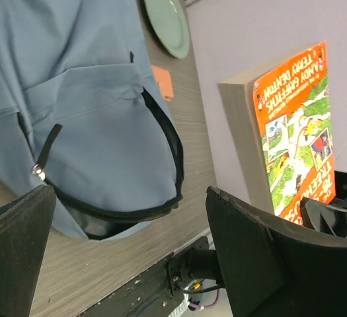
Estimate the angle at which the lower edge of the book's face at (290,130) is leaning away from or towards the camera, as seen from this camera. away by 7 deg
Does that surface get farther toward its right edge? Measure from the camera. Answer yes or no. yes
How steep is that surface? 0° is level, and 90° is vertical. 27 deg
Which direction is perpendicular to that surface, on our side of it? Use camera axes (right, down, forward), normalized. (0.62, 0.13, -0.77)
